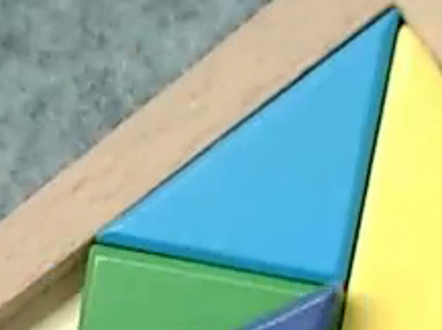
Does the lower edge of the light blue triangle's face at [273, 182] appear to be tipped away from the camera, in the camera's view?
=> no
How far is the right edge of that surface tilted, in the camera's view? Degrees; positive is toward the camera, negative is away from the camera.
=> 8
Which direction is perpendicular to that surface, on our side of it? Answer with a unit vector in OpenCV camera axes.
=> x=-0.18, y=-0.20, z=-0.96
